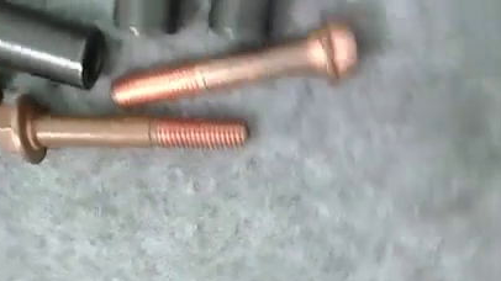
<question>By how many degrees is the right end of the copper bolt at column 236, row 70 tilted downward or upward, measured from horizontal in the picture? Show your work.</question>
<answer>Ends: right column 356, row 45; left column 112, row 95
Result: Upward by 11 degrees</answer>
